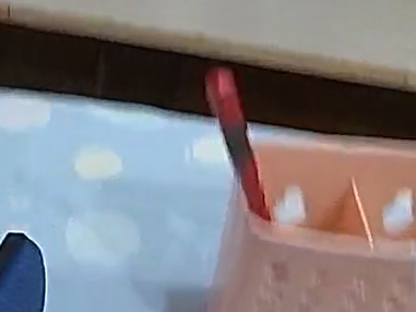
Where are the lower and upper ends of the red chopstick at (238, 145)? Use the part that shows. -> (263, 222) and (213, 67)
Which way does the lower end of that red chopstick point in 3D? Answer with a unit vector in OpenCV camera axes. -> x=0.22, y=0.59, z=0.78
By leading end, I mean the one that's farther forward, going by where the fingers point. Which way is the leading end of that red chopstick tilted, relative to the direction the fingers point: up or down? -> down
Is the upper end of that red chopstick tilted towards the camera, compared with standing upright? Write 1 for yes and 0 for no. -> 1
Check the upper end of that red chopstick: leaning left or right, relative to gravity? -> left
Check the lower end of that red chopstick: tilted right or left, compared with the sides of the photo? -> right
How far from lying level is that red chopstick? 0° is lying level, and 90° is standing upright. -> 66°
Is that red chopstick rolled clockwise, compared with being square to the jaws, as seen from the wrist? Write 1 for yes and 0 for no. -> 0
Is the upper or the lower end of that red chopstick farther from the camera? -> the lower end
